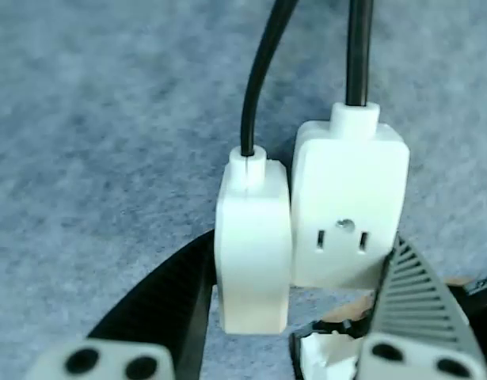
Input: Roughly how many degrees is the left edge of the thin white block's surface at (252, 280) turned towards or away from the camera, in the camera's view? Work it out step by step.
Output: Normal (right, down, forward): [-0.06, 0.47, -0.88]
Result: away from the camera by 3 deg
